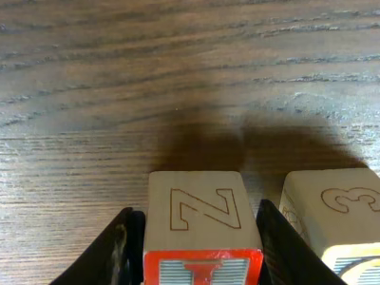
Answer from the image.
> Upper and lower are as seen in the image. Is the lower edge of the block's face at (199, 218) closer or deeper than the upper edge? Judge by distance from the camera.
closer
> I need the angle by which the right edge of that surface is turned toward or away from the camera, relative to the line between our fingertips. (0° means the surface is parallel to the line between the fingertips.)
away by 1°
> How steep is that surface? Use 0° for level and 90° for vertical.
89°
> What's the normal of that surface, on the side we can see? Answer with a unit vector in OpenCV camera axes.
[0.02, -0.83, -0.55]
